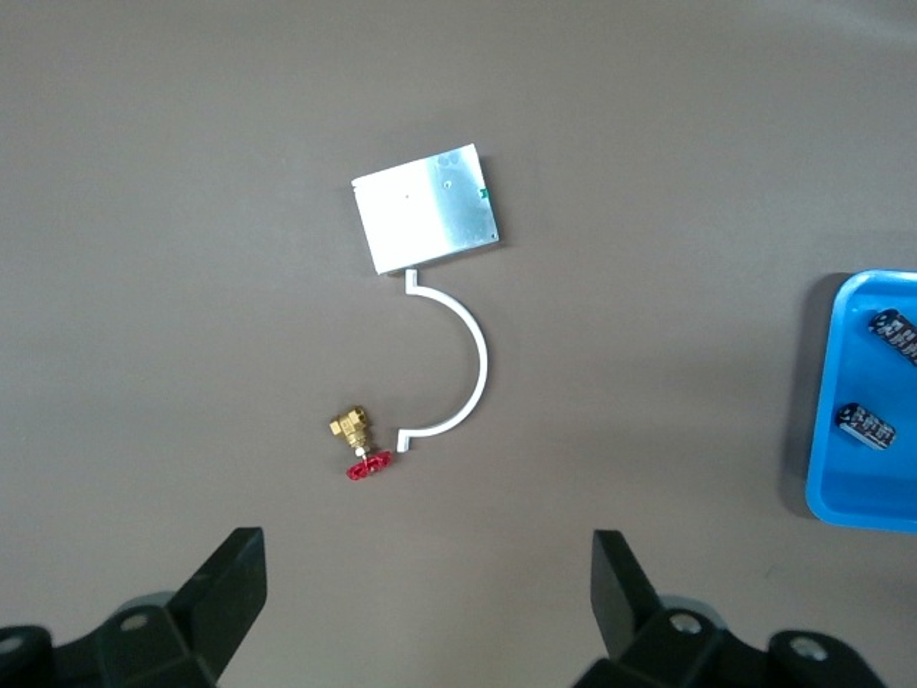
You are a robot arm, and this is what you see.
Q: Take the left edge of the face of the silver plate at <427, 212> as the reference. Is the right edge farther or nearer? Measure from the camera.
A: Nearer
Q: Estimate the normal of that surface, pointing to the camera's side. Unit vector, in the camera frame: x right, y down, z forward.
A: x=-0.09, y=0.13, z=-0.99
